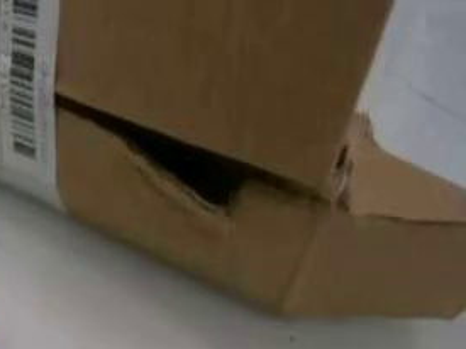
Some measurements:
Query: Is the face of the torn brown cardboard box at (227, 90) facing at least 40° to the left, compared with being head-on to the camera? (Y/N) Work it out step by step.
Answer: Normal (right, down, forward): [-0.30, 0.34, -0.89]
Result: N
